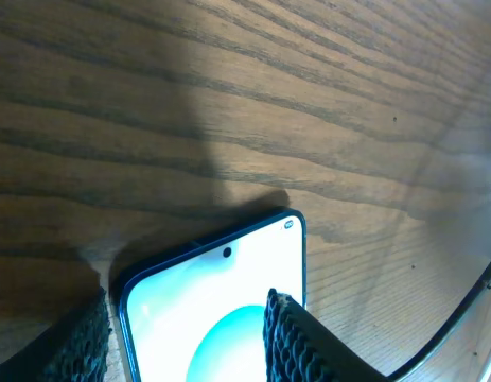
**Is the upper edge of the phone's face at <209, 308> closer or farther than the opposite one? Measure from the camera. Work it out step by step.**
Normal (right, down, forward): [0.66, 0.19, -0.73]
Result: Closer.

